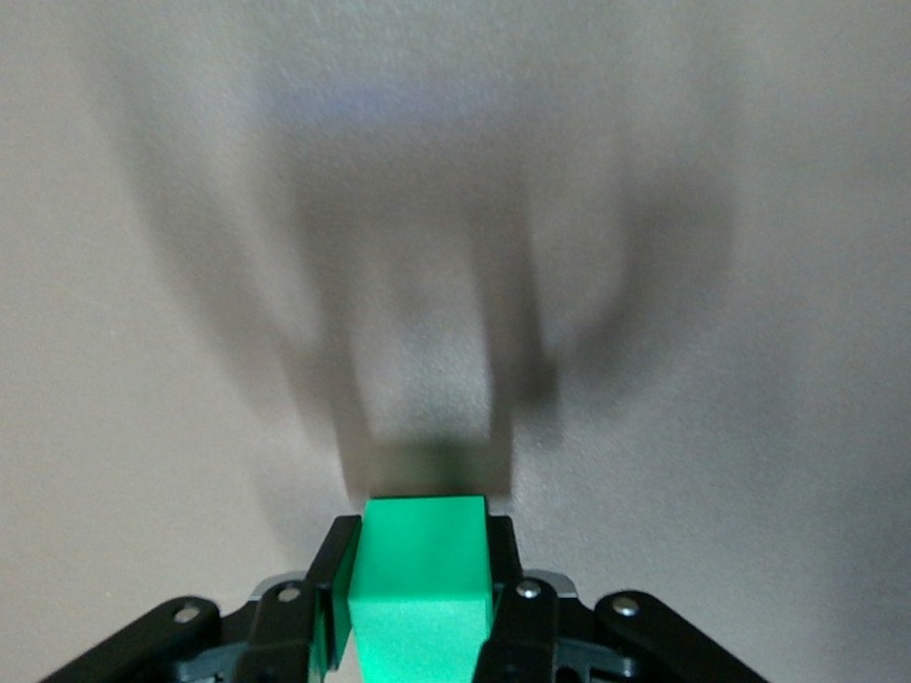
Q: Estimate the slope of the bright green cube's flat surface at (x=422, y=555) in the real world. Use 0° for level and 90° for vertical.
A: 90°
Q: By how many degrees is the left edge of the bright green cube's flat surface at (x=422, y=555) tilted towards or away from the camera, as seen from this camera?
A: away by 6°
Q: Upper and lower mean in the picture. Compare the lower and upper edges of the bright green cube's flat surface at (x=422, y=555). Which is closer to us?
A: lower
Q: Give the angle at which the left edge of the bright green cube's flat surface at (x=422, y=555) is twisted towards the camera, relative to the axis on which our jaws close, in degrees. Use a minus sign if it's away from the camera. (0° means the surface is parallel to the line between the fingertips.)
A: -2
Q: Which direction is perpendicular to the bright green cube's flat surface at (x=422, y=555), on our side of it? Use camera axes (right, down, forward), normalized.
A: (-0.04, -0.91, -0.41)
